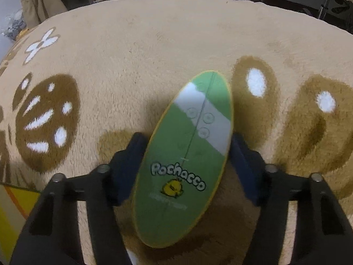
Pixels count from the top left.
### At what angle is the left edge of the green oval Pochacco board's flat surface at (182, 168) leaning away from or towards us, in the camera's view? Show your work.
Normal (right, down, forward): x=-0.12, y=-0.27, z=-0.95
Result: 5 degrees away from us

